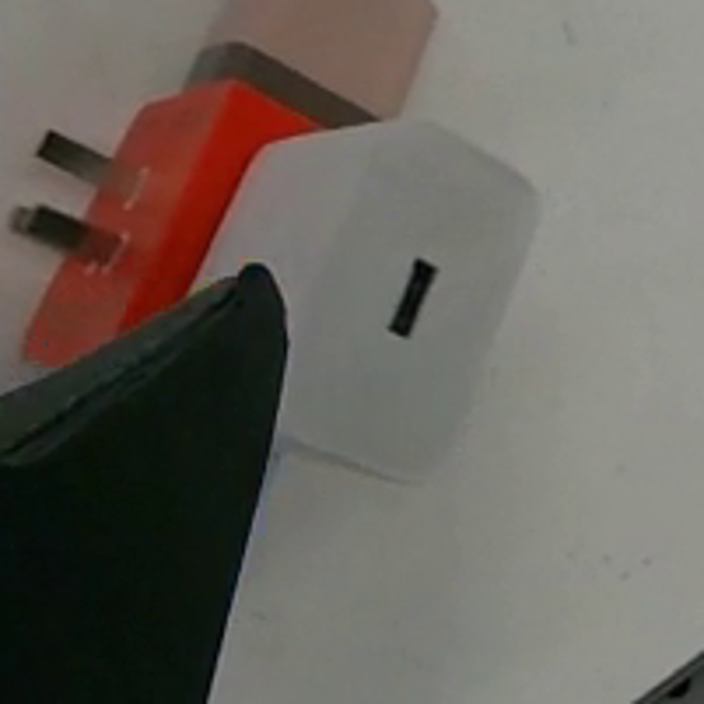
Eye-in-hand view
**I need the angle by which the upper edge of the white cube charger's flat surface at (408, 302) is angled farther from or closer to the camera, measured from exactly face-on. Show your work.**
Normal (right, down, forward): [0.41, 0.06, -0.91]
Result: Closer to the camera by 2 degrees.

